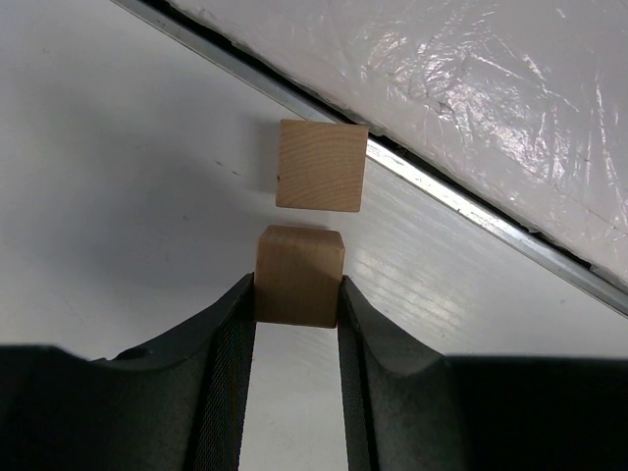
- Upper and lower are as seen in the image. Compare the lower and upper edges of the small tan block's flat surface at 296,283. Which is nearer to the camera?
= The upper edge
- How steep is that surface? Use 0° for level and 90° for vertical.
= 8 degrees
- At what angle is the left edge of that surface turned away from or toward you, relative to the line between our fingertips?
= 0 degrees
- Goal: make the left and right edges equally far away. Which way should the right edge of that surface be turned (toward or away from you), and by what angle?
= Turn it away from me by 3 degrees
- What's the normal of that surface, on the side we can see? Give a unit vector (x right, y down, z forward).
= (0.00, 0.17, -0.99)
